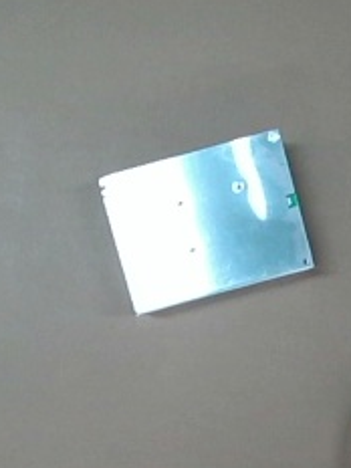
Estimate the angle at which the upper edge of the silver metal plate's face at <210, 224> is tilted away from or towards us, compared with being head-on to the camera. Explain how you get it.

Normal (right, down, forward): x=-0.10, y=-0.07, z=-0.99
Result: Away from us by 5 degrees

